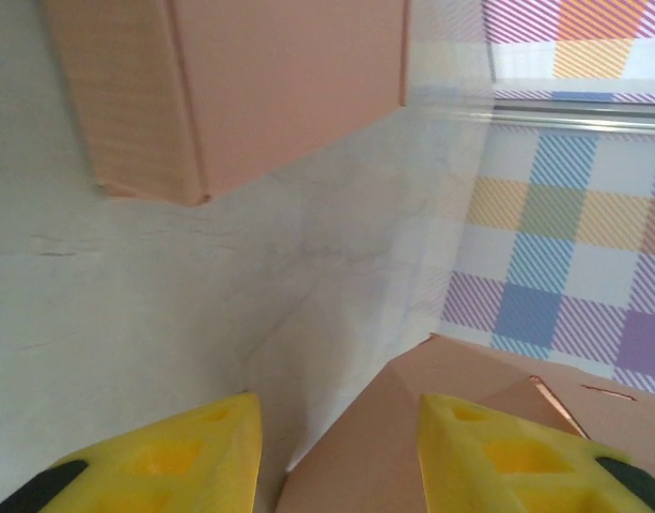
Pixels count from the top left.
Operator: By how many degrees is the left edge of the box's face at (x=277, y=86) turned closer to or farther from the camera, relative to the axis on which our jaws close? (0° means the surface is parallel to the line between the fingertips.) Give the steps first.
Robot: Normal (right, down, forward): x=0.87, y=0.23, z=-0.44
Line between the fingertips: x=1.00, y=-0.01, z=-0.02
Result: 61° closer
